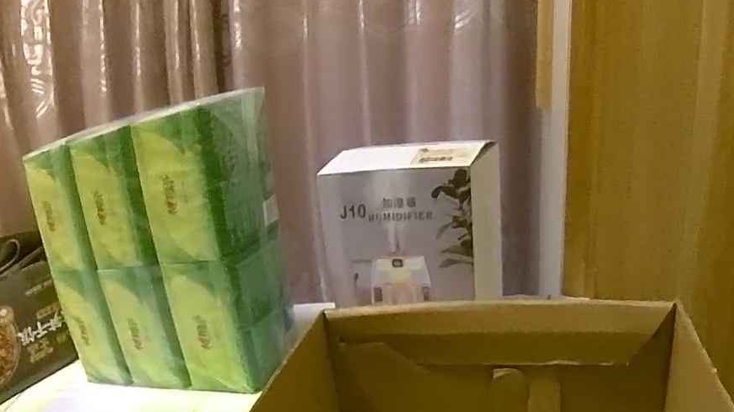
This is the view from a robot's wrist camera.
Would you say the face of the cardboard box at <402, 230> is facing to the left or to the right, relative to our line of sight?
left
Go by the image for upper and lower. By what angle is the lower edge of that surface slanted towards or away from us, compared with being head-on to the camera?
away by 16°
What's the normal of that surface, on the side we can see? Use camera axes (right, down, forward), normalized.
x=-0.34, y=0.23, z=-0.91
